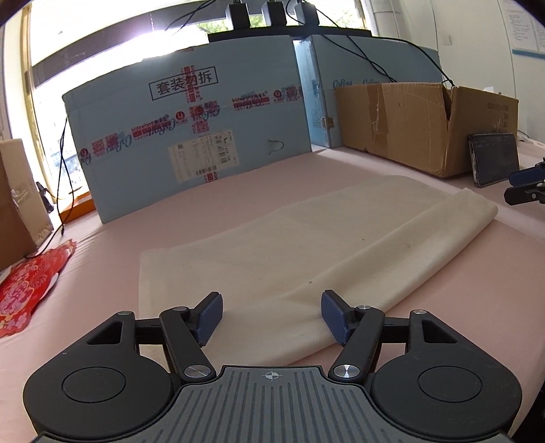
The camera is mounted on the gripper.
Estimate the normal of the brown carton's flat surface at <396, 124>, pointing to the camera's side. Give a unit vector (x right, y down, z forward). (-0.94, 0.31, -0.14)
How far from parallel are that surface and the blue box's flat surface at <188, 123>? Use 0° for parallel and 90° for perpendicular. 82 degrees
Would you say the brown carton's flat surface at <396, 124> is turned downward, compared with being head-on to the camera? yes
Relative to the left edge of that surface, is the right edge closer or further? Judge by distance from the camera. closer
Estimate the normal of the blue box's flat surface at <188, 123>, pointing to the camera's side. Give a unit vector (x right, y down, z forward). (0.39, 0.33, -0.86)
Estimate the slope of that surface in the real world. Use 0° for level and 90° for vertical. 88 degrees
